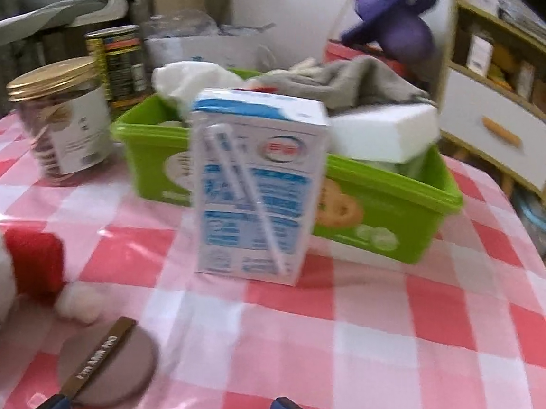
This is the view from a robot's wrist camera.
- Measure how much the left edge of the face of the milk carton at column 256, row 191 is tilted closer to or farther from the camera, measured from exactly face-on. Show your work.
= Normal (right, down, forward): x=-0.02, y=0.54, z=-0.84
Result: farther from the camera by 3°
